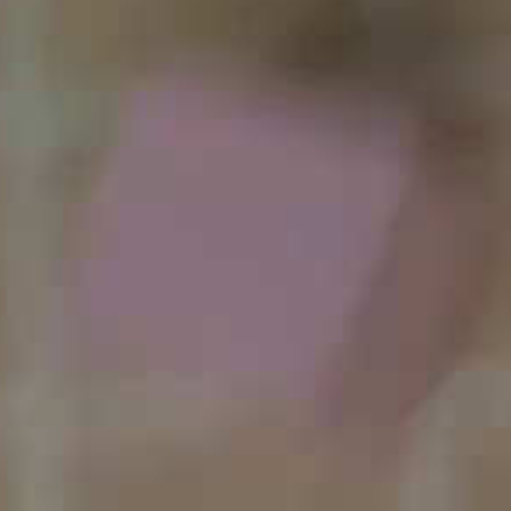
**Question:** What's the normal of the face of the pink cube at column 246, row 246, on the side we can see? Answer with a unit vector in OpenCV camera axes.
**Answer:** (-0.30, -0.24, -0.93)

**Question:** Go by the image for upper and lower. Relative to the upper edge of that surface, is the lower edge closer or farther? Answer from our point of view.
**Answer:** Closer

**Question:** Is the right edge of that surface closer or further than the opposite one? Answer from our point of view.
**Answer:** Closer

